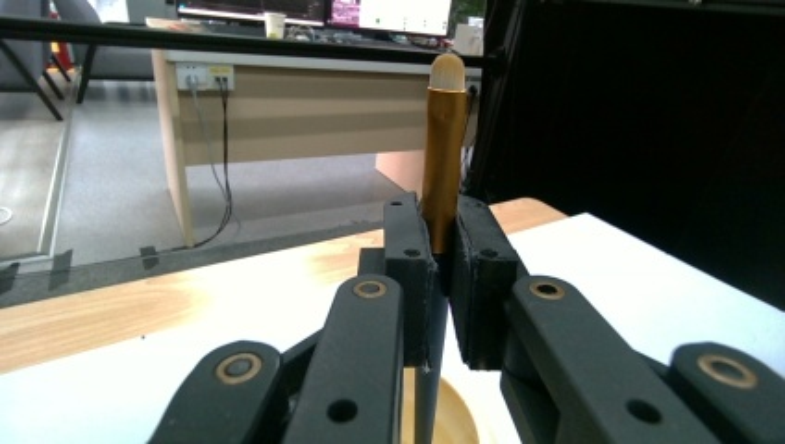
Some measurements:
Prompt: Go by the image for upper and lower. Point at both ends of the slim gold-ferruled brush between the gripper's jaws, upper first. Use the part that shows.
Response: [451, 54] and [436, 252]

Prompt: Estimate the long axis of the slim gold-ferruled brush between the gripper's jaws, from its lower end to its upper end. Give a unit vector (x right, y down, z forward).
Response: (0.03, -0.94, -0.35)

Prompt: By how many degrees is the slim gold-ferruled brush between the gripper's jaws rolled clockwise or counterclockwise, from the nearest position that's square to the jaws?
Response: 1° clockwise.

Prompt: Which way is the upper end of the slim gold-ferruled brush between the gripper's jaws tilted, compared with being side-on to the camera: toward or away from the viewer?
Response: Toward the viewer.

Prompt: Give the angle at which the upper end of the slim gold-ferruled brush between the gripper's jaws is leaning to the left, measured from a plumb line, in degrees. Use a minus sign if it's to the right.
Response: 7

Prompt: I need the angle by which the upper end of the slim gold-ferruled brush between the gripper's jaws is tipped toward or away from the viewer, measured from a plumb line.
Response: 8° away from the viewer.

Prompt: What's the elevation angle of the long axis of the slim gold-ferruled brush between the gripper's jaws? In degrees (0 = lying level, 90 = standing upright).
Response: 79°.

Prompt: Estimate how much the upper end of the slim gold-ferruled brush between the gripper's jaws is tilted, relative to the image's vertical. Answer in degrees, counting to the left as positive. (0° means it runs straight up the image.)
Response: -4

